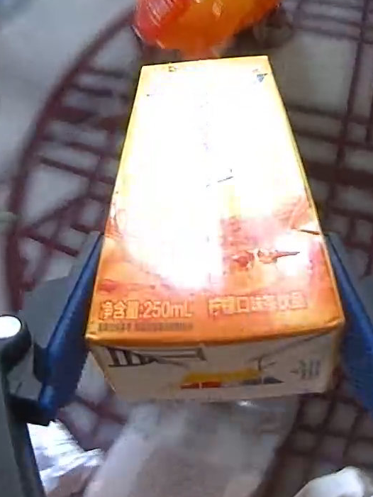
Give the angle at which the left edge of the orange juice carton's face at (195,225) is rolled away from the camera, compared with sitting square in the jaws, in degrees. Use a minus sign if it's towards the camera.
4
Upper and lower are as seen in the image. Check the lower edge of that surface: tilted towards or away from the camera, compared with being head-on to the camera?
towards
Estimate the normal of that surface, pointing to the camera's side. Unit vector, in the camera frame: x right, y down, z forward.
x=-0.11, y=-0.62, z=-0.78
